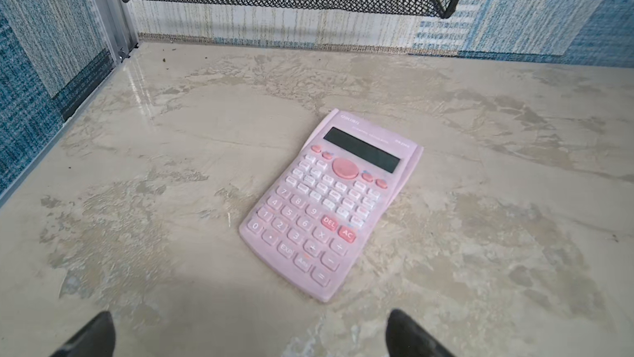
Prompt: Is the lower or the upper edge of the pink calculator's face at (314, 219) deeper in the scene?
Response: Upper.

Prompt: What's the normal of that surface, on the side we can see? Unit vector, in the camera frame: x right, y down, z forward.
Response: (0.12, -0.62, -0.78)

